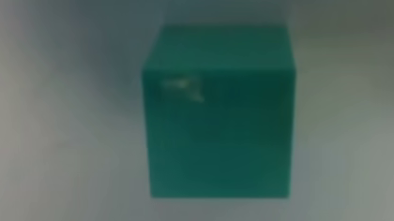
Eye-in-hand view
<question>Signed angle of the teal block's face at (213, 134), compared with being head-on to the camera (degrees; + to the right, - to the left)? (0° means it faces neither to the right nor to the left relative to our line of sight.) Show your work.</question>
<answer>Normal (right, down, forward): x=-0.05, y=0.37, z=-0.93
Result: -1</answer>
